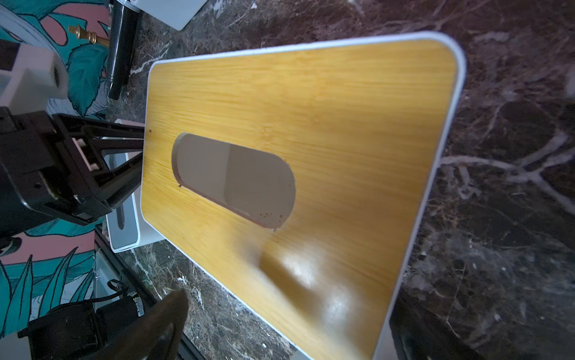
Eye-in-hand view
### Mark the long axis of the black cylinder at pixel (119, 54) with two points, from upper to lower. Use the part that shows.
(127, 5) and (113, 99)

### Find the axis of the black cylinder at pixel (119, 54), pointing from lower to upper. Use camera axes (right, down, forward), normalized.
(0.53, -0.73, -0.42)

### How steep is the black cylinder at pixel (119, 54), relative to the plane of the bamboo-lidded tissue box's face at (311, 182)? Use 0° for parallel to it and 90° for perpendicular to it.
4°

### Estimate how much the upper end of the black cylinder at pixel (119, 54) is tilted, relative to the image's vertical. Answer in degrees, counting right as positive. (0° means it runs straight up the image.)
8

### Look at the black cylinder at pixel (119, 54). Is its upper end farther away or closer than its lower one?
Closer

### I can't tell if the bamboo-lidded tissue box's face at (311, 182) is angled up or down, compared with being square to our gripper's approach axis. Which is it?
Up

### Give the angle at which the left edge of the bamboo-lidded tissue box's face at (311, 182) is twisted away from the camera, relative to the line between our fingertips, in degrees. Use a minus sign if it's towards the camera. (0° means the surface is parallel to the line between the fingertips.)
33

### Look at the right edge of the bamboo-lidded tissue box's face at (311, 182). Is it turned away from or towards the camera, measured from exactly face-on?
Towards

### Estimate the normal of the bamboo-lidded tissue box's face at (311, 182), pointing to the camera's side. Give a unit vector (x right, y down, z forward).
(-0.53, 0.00, -0.85)

